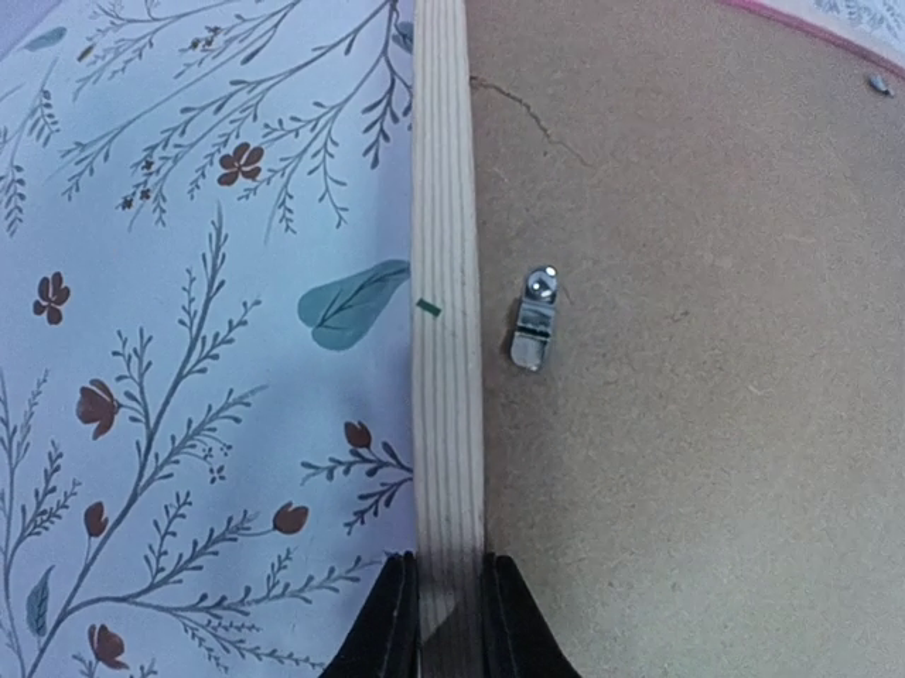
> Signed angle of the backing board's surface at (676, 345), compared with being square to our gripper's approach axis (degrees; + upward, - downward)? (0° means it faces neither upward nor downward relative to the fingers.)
35
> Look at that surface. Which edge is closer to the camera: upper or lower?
lower
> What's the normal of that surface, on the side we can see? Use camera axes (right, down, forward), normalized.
x=0.01, y=-0.14, z=-0.99
